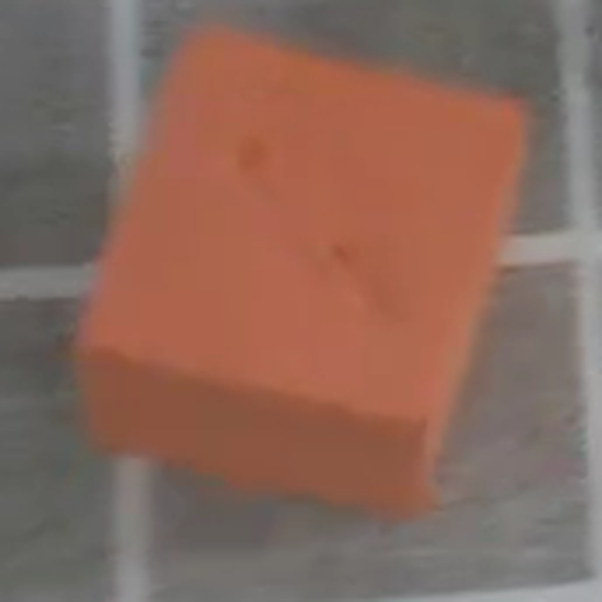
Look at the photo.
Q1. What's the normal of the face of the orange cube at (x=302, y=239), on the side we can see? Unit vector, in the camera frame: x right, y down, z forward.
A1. [-0.01, -0.37, -0.93]

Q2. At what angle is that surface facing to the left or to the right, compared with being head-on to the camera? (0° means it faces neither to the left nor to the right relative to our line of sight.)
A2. 0 degrees

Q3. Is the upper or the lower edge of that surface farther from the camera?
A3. the upper edge

